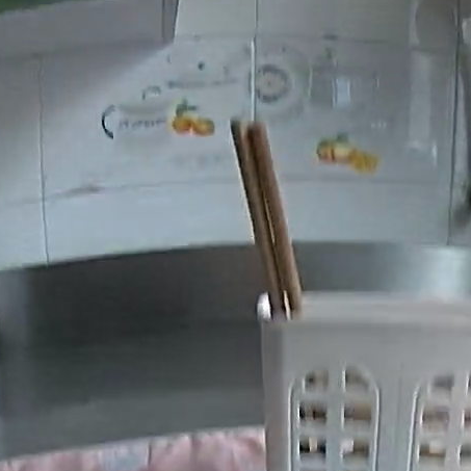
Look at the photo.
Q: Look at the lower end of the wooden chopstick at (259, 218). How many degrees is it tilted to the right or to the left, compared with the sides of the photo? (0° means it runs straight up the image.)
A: 13° right
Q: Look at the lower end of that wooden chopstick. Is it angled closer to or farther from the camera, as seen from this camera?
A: farther
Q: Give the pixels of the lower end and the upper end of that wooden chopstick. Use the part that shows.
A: (281, 318) and (236, 119)
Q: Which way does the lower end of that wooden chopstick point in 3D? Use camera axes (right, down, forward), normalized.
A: x=0.22, y=0.89, z=0.39
